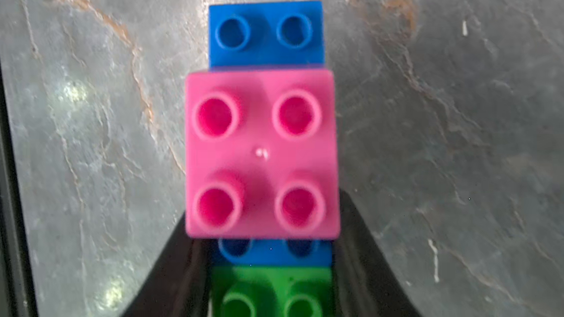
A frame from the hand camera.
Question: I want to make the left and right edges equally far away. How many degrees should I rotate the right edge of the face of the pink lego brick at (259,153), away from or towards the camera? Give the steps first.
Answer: Normal (right, down, forward): x=-0.05, y=0.23, z=-0.97
Result: turn it away from the camera by 6 deg

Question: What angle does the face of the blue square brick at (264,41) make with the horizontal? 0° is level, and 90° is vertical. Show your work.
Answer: Normal (right, down, forward): x=-0.02, y=0.12, z=-0.99
Up: x=-0.32, y=0.26, z=-0.91
Result: 20 deg

